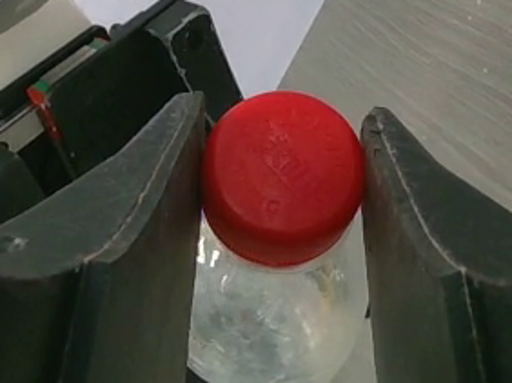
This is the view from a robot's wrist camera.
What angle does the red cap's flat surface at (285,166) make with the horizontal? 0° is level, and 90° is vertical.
59 degrees
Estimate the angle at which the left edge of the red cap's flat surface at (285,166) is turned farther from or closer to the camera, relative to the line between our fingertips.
closer to the camera by 3 degrees
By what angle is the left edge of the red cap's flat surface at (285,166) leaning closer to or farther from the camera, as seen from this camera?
closer to the camera by 3 degrees
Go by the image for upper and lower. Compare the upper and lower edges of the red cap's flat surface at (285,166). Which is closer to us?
the lower edge
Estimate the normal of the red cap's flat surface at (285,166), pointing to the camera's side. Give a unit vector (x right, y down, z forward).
[0.01, -0.33, -0.95]
